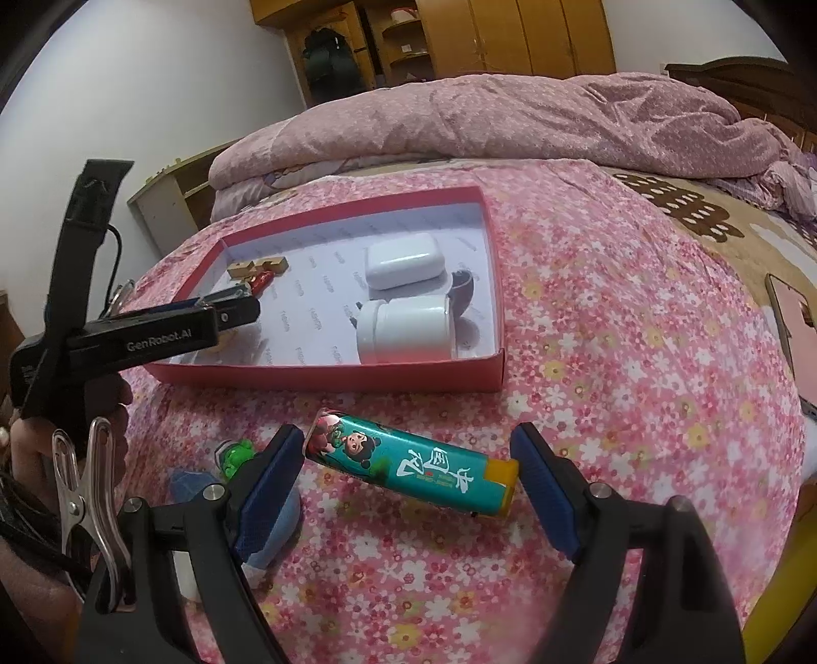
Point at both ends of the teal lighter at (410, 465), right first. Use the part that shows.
(513, 493) and (309, 428)

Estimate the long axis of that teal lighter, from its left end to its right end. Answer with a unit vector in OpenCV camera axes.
x=0.94, y=0.23, z=-0.24

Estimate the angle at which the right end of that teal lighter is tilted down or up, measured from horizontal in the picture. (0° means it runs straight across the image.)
18 deg down

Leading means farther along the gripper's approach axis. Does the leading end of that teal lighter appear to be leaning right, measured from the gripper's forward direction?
nope

